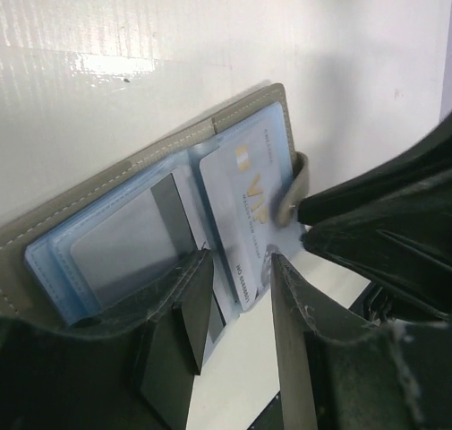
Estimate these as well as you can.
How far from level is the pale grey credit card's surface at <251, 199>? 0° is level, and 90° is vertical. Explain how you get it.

Normal (right, down, forward): (0.75, 0.12, -0.65)
Up: (0.76, 0.13, -0.64)
Result: 1°

